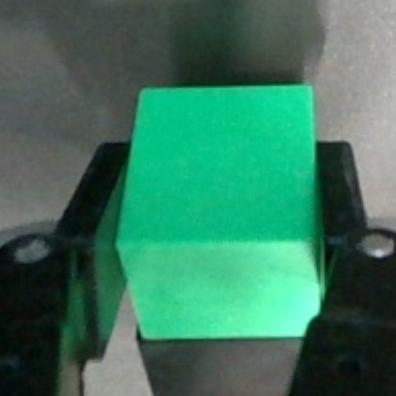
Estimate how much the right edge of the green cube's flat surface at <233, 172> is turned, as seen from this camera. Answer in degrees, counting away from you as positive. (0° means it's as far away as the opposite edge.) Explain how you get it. Normal (right, down, forward): [-0.05, -0.58, -0.81]
Result: -1
